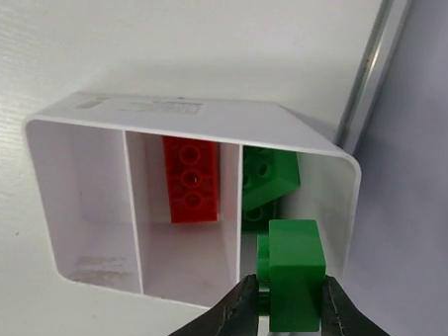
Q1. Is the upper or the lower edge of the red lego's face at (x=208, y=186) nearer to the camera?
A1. Upper

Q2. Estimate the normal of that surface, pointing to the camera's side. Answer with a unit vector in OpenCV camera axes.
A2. (0.00, 0.25, -0.97)

